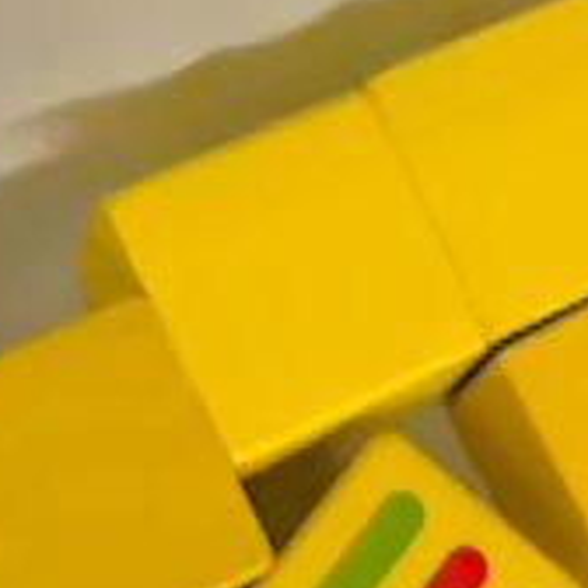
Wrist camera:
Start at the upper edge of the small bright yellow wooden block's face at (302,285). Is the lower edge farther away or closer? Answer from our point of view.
Closer.

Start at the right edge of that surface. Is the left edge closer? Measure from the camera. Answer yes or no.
Yes.

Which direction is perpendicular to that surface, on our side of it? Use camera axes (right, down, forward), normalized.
[0.14, -0.25, -0.96]

